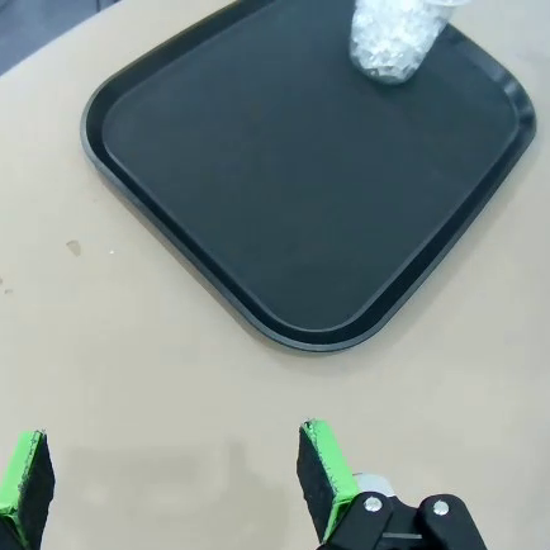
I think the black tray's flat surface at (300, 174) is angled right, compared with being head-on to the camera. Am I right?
yes

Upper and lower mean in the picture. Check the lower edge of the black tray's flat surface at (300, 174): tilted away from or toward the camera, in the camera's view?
toward

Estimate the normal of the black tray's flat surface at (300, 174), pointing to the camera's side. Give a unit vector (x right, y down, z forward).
(0.12, -0.31, -0.94)

